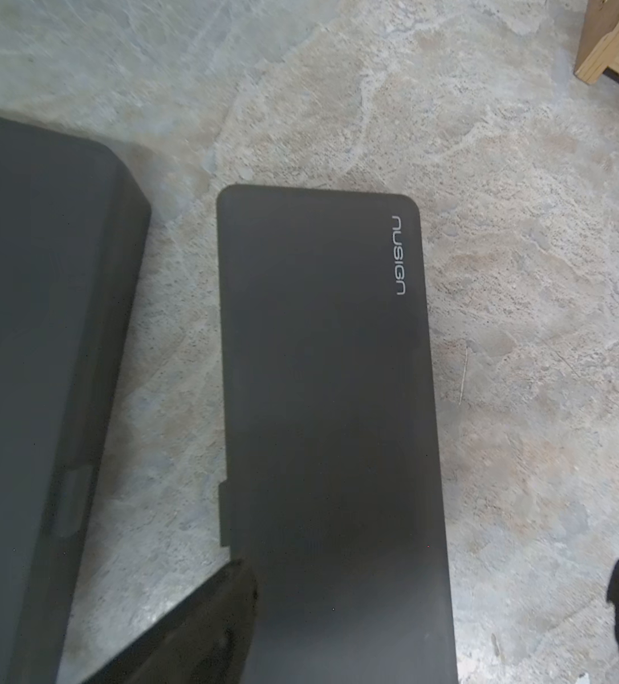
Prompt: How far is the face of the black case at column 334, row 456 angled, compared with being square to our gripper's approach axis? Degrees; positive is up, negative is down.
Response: 33

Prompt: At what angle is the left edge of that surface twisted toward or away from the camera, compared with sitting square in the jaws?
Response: 18° toward.

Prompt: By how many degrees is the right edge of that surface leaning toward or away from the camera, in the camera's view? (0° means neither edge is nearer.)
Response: 3° away.

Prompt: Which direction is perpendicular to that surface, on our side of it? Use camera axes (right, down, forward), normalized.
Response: [-0.01, -0.14, -0.99]

